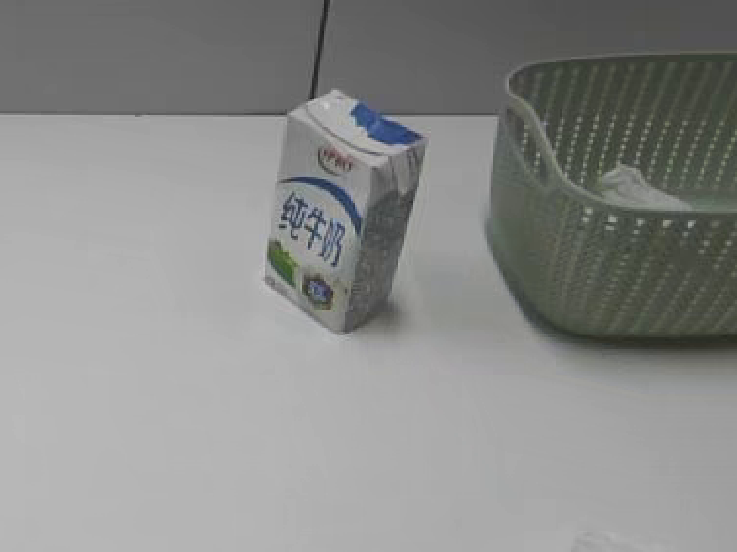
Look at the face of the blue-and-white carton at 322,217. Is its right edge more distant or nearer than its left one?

nearer

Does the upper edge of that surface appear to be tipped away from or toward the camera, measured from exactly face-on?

toward

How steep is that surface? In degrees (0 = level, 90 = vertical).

85°

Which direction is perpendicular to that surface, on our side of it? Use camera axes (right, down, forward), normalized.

x=-0.70, y=0.27, z=-0.66

